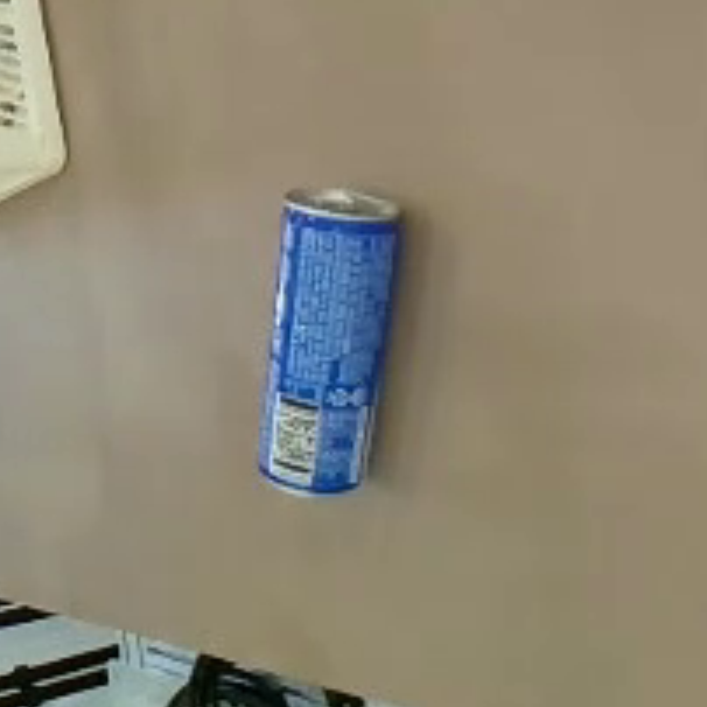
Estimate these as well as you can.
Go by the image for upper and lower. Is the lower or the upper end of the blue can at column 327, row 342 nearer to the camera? the upper end
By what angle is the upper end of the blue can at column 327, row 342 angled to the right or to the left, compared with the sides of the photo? to the right by 7 deg
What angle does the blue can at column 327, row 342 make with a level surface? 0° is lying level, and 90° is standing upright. 1 deg
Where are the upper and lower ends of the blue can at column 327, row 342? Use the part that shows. column 345, row 189 and column 305, row 494
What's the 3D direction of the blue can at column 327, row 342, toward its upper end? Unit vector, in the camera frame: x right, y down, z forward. (0.14, -0.94, -0.31)
